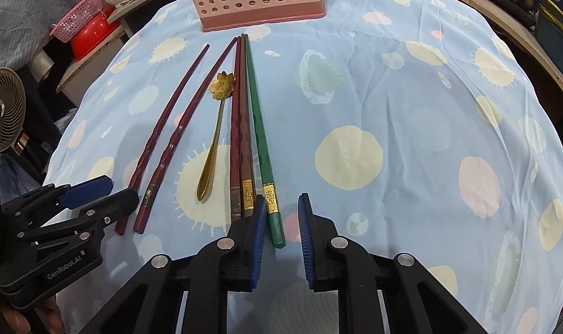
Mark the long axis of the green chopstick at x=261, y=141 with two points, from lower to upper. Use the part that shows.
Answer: x=280, y=248 and x=246, y=34
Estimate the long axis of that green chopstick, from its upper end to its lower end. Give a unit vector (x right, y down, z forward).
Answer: (0.18, 0.86, -0.47)
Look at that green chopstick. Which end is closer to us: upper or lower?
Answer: Lower
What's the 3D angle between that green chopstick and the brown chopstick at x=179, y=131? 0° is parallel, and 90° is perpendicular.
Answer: 22 deg
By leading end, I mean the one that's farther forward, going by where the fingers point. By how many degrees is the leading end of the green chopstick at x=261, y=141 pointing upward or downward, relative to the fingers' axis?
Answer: 42 deg up
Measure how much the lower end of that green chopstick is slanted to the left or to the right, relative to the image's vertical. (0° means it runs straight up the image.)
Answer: 9 deg right
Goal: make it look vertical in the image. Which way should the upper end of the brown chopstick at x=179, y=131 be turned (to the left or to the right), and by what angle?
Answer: Turn it 27 deg left
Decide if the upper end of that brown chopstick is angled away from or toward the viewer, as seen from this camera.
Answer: Away
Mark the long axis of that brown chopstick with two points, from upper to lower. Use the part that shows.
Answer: x=236, y=37 and x=137, y=232
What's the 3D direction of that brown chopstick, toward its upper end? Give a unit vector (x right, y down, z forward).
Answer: (0.21, -0.88, 0.43)
